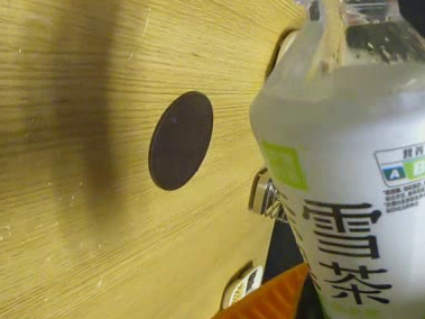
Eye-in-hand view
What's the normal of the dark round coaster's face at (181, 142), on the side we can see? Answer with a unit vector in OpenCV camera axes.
x=0.84, y=0.29, z=-0.45

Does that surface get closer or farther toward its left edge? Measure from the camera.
closer

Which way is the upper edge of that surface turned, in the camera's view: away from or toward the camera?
toward

